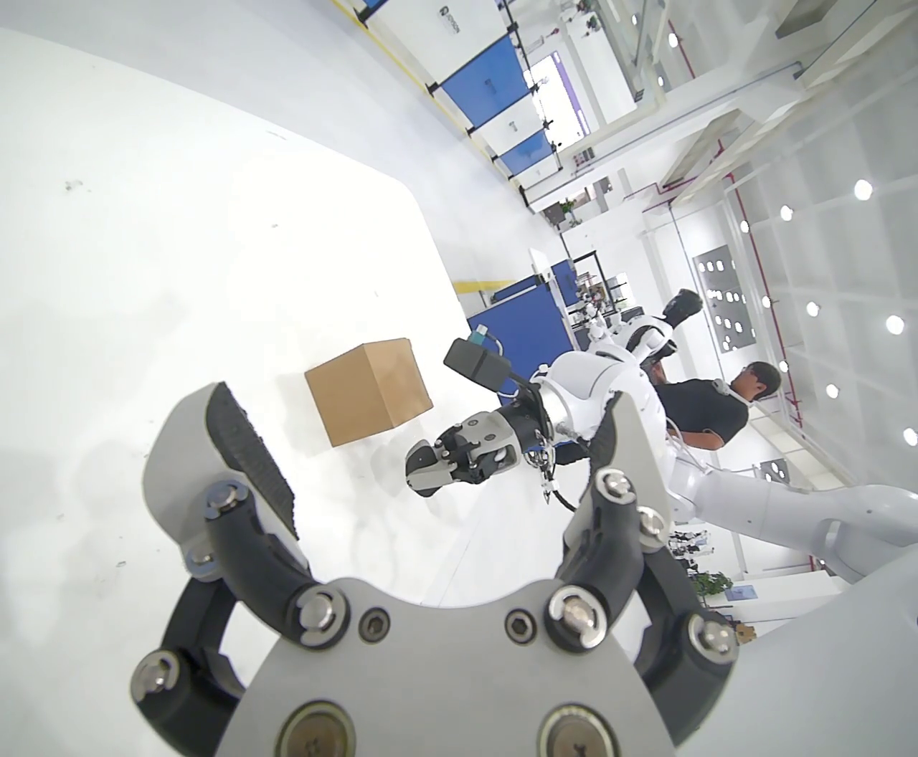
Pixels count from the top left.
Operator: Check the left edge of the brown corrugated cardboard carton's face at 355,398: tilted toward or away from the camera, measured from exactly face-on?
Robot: away
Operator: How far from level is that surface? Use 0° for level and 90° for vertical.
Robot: 85 degrees
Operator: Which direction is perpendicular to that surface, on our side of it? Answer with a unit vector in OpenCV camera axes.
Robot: x=-0.31, y=0.14, z=-0.94
